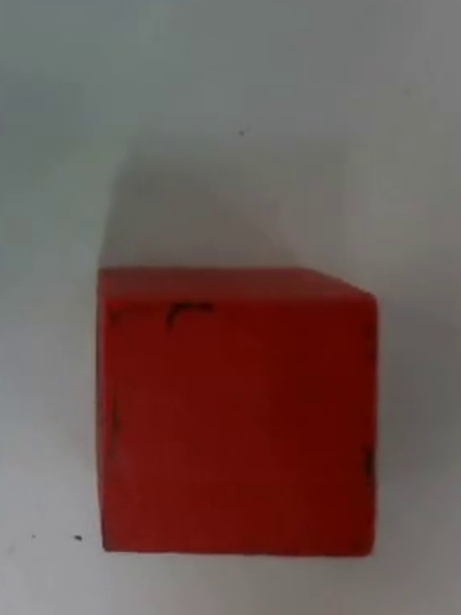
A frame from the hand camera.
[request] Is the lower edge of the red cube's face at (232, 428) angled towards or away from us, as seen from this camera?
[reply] away
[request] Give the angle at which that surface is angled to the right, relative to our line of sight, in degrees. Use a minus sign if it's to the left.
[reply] 9
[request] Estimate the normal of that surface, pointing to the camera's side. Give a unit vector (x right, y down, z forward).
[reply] [0.15, 0.11, -0.98]
